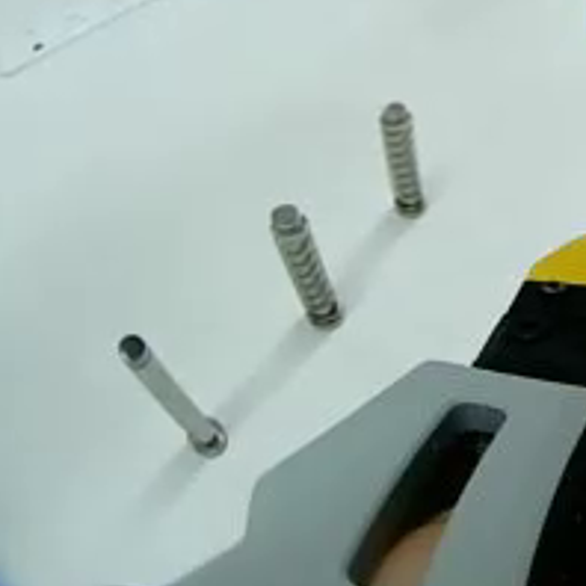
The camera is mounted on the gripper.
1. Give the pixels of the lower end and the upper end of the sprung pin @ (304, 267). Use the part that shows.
(332, 327) and (280, 205)
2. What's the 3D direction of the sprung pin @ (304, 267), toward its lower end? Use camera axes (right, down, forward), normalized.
[0.27, 0.61, 0.75]
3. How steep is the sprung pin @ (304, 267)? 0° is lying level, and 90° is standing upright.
89 degrees
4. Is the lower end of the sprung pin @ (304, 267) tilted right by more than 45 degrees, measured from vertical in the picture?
no
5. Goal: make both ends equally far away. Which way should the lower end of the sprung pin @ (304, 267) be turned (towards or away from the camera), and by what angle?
turn it towards the camera by 47 degrees
